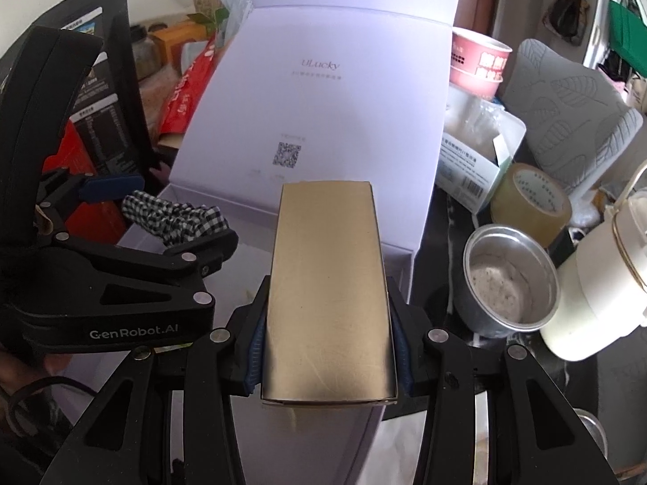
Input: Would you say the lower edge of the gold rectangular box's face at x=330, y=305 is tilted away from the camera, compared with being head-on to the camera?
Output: No
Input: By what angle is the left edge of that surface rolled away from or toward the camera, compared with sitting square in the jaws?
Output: Away by 2 degrees
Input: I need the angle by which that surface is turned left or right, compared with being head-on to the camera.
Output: Left by 1 degree
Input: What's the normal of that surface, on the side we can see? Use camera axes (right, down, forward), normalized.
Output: x=-0.04, y=-0.55, z=-0.83
